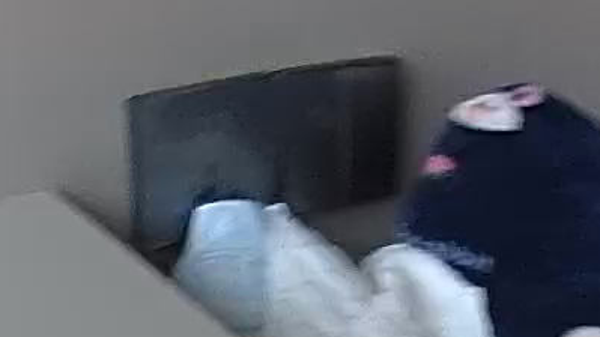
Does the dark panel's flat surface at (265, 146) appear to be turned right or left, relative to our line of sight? right
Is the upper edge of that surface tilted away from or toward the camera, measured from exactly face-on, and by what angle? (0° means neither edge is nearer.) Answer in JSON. {"direction": "toward", "degrees": 18}
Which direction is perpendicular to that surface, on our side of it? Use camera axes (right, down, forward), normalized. (0.58, 0.29, -0.76)
